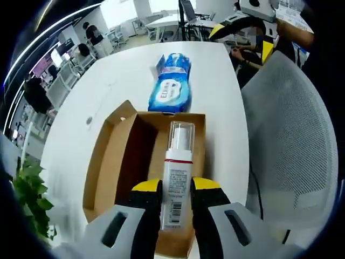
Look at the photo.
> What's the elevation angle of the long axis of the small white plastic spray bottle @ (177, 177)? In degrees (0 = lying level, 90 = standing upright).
5 degrees.
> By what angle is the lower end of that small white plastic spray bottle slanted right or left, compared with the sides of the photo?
5 degrees left.
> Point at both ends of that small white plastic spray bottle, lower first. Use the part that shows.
(171, 231) and (182, 121)
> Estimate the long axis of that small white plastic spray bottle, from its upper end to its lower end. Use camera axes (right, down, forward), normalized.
(-0.11, 0.93, -0.36)
